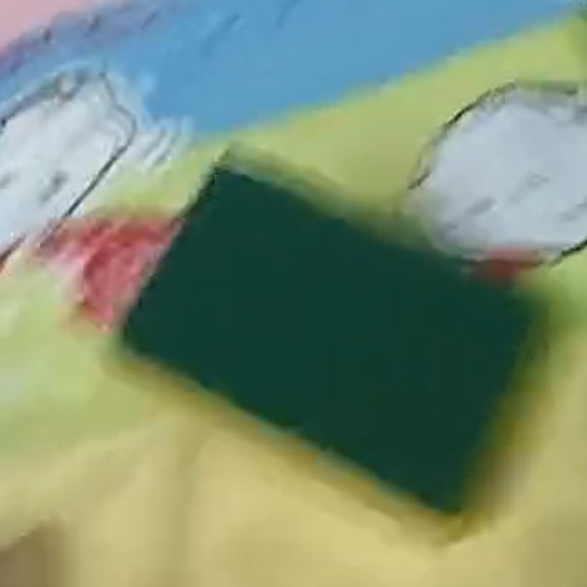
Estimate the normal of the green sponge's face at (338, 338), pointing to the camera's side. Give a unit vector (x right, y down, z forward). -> [0.02, -0.40, -0.92]
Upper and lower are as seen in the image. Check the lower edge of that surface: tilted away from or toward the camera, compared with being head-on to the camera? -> toward the camera
